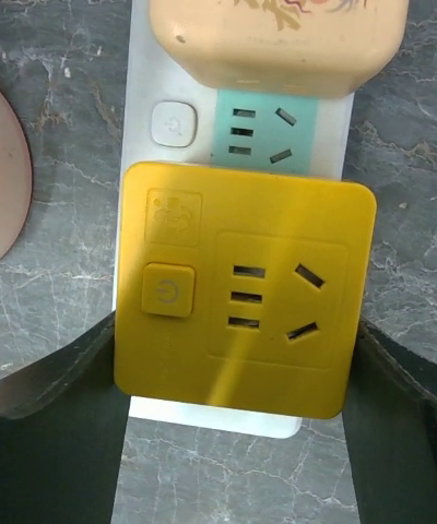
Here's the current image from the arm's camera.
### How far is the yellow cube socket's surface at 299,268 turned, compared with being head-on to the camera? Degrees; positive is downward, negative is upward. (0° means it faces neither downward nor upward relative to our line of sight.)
12

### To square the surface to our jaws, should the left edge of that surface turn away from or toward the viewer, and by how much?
Turn it toward the viewer by 3 degrees

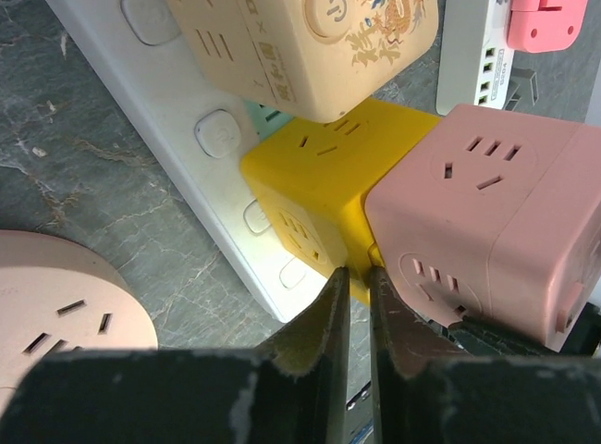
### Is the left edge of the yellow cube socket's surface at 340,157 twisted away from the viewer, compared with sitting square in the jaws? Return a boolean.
True

